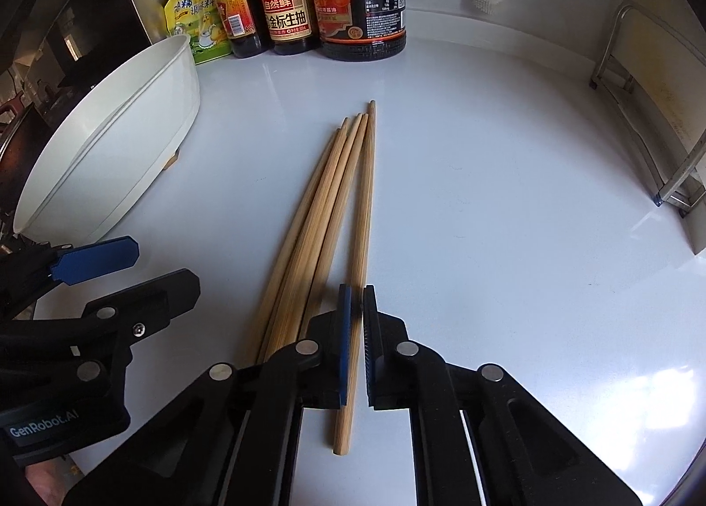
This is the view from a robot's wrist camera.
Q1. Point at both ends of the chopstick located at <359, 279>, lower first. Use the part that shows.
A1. <343, 455> and <372, 101>

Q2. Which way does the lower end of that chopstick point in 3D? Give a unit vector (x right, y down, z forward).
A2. [-0.08, 0.91, -0.40]

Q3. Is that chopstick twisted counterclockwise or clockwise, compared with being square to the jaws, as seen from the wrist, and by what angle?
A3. Clockwise by 6°.

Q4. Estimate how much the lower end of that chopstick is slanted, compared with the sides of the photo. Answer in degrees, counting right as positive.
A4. -5

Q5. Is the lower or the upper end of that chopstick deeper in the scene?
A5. The upper end.

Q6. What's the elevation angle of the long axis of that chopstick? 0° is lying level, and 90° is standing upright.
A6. 0°.

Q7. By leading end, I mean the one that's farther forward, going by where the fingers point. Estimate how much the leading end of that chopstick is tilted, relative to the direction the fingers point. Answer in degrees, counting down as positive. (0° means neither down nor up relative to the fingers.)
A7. -47

